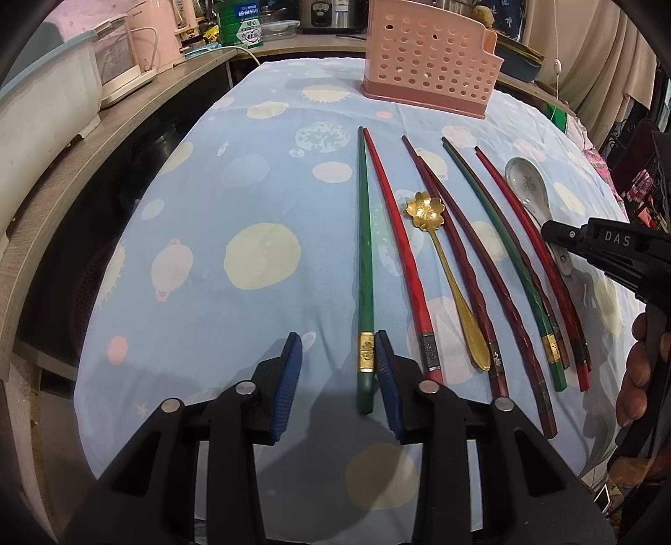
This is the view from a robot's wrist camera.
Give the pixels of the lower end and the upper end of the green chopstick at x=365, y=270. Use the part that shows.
x=364, y=414 and x=360, y=126
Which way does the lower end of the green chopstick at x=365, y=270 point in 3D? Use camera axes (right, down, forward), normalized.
x=-0.05, y=0.86, z=-0.50
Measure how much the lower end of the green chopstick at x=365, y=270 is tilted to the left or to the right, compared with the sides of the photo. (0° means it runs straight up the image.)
Right by 1°.
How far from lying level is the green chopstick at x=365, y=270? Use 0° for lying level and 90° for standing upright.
1°.
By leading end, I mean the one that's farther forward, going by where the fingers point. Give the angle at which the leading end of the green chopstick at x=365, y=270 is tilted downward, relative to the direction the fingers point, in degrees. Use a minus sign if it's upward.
-44
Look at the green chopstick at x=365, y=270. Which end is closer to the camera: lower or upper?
Lower.
